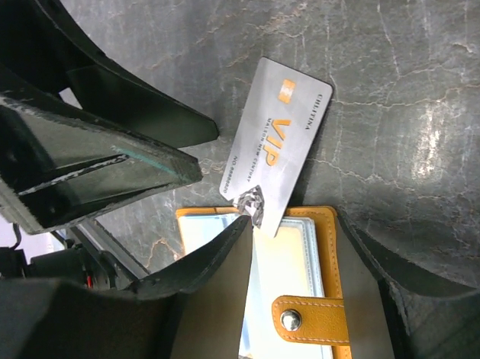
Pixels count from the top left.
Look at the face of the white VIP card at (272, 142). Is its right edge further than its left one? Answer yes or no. No
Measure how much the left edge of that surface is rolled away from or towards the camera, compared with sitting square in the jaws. Away by 40°
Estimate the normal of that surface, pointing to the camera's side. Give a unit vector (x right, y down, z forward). (-0.77, 0.03, -0.64)
